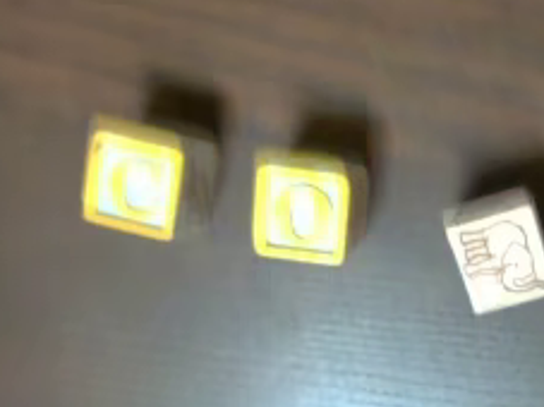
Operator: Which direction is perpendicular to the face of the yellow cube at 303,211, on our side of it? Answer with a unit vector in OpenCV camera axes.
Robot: x=-0.31, y=0.13, z=-0.94
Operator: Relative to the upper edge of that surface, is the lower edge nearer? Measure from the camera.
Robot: No.
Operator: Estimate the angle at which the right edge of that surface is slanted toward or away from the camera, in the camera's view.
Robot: 16 deg toward the camera.
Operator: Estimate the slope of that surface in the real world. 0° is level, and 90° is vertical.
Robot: 0 deg.
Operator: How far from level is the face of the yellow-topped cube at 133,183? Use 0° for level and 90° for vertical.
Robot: 0 deg.
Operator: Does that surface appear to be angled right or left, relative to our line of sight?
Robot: Left.
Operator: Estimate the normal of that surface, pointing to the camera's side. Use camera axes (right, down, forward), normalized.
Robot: x=-0.31, y=0.13, z=-0.94
